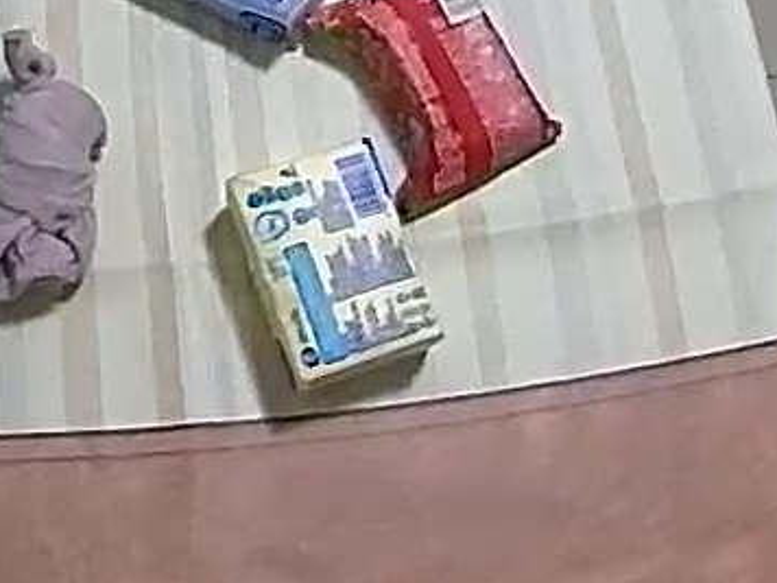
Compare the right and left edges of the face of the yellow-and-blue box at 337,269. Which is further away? Right
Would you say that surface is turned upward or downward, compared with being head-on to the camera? Up
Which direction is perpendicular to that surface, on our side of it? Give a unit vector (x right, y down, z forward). x=0.19, y=-0.18, z=-0.97
